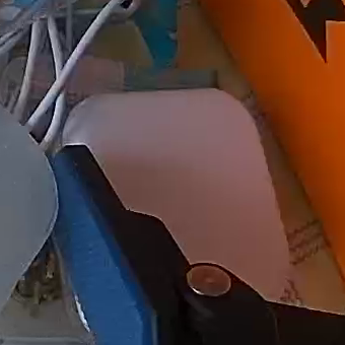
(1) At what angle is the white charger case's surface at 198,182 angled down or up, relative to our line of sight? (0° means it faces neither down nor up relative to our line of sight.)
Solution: 20° up
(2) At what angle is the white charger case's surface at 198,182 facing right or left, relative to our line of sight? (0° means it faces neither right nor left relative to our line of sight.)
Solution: 36° right
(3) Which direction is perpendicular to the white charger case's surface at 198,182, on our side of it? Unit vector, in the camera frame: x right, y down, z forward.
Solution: [0.54, -0.29, -0.79]
